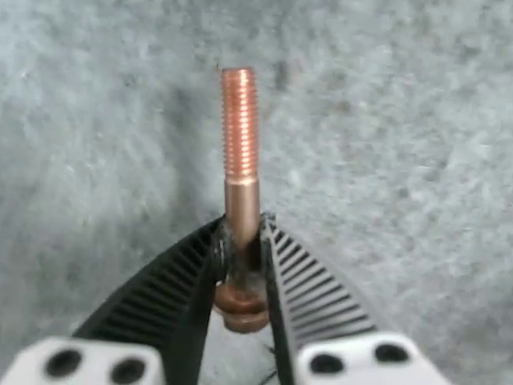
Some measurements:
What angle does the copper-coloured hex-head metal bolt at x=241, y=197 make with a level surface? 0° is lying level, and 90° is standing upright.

9°

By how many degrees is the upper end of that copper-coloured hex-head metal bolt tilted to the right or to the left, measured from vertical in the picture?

0°

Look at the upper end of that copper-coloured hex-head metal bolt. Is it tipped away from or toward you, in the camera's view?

toward

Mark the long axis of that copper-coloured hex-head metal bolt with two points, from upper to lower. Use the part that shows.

x=241, y=68 and x=241, y=332

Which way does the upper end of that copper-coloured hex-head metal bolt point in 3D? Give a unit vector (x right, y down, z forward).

[0.01, -0.96, -0.29]

